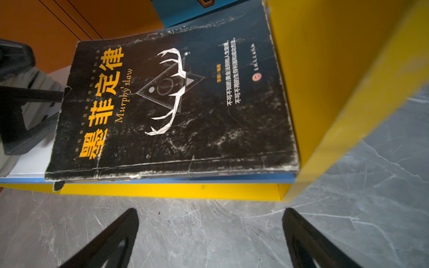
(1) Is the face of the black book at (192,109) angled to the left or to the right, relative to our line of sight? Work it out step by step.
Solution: Normal (right, down, forward): x=-0.30, y=-0.34, z=-0.89
Result: to the left
